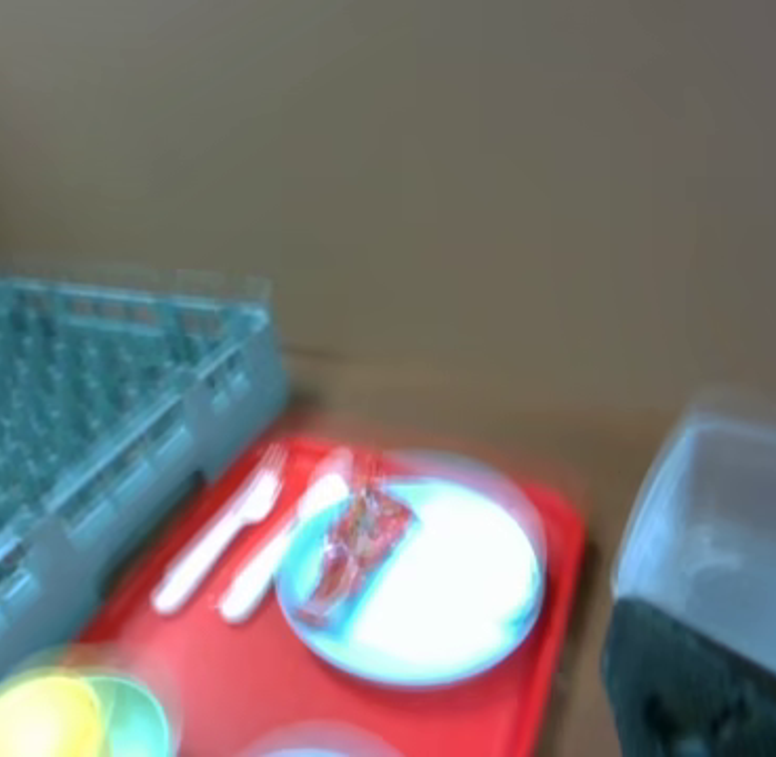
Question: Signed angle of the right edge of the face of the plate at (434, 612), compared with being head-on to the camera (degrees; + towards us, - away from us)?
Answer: 3

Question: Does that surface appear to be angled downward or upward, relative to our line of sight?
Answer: up

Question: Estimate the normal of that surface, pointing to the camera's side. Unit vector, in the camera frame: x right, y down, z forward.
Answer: [-0.10, -0.84, -0.53]

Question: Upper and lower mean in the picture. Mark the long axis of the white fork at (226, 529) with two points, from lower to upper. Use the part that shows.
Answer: (156, 609) and (292, 454)

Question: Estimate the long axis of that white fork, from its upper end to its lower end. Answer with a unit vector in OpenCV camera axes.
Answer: [-0.41, 0.51, -0.75]

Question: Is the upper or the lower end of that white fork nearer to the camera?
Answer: lower

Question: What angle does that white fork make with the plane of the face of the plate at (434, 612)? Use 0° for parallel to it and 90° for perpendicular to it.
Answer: 1°

